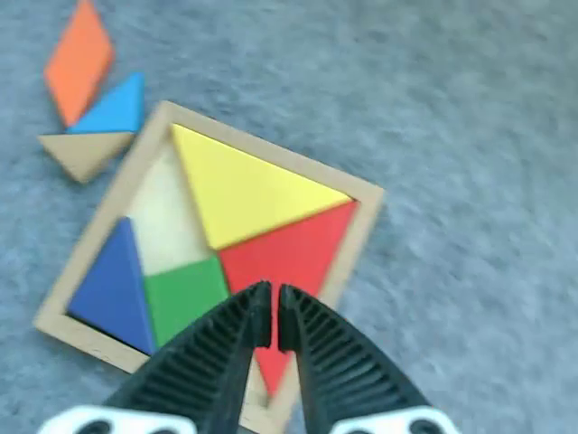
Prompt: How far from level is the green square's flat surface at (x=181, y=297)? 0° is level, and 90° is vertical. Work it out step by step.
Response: Normal (right, down, forward): (-0.04, -0.23, -0.97)
Up: (-0.03, -0.23, -0.97)
Result: 1°

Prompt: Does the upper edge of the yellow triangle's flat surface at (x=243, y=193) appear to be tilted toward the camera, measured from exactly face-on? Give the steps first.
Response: Normal (right, down, forward): (-0.03, -0.25, -0.97)
Result: nope

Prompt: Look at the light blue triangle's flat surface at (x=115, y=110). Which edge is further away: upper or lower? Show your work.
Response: Normal (right, down, forward): (-0.02, -0.22, -0.98)
Result: the upper edge

